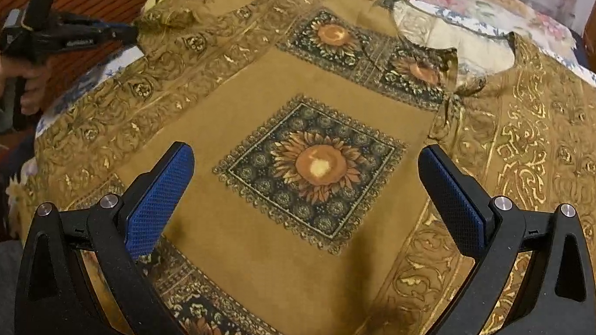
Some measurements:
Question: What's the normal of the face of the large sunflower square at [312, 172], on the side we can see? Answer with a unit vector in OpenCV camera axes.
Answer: [-0.05, -0.45, -0.89]

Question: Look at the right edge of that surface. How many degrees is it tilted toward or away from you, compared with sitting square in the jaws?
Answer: 1 deg toward.

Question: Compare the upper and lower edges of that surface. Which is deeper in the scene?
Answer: Upper.

